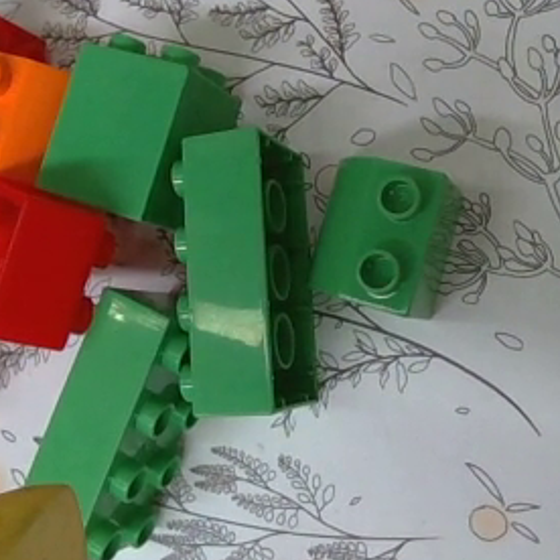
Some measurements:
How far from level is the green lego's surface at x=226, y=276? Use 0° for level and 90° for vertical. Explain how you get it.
Normal (right, down, forward): x=-0.34, y=-0.06, z=-0.94
Up: x=-0.35, y=-0.06, z=-0.94
Result: 1°
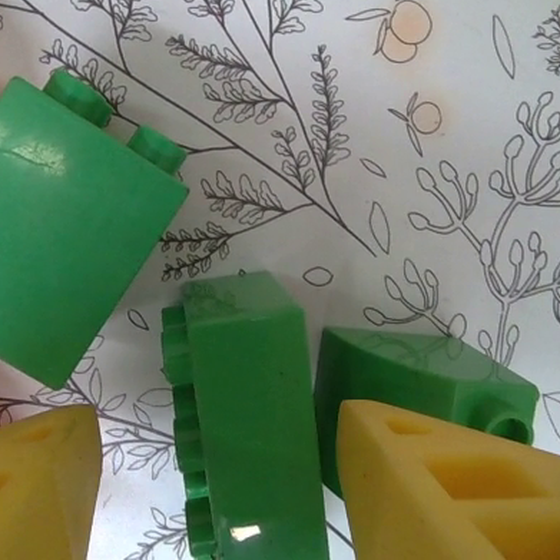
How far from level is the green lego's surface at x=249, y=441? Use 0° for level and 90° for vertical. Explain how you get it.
Normal (right, down, forward): x=0.21, y=0.18, z=-0.96
Up: x=0.21, y=0.21, z=-0.96
Result: 1°
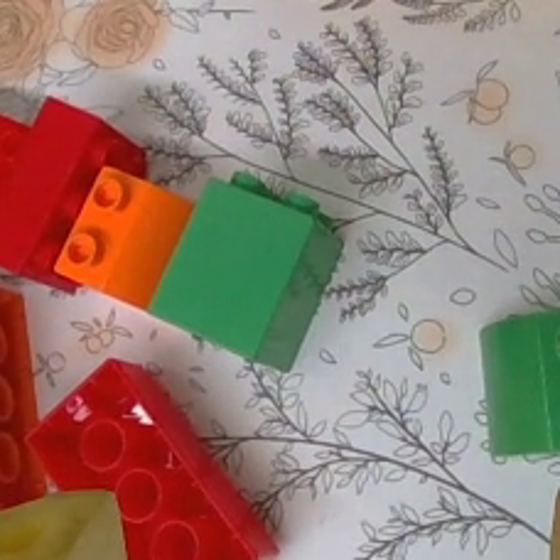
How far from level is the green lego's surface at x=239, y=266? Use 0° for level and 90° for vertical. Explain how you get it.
Normal (right, down, forward): x=-0.29, y=-0.21, z=-0.94
Up: x=-0.29, y=-0.19, z=-0.94
Result: 1°
